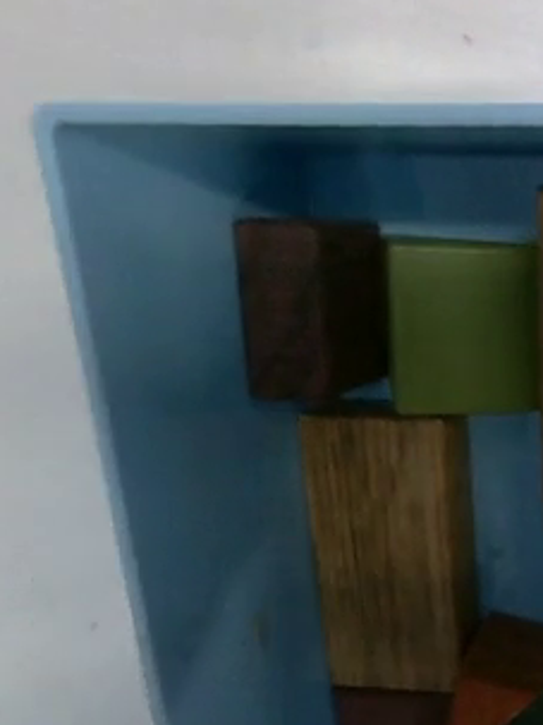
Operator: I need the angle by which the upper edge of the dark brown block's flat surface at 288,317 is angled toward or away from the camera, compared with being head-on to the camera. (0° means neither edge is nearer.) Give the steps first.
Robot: Normal (right, down, forward): (-0.57, 0.12, -0.81)
Result: 5 deg toward the camera
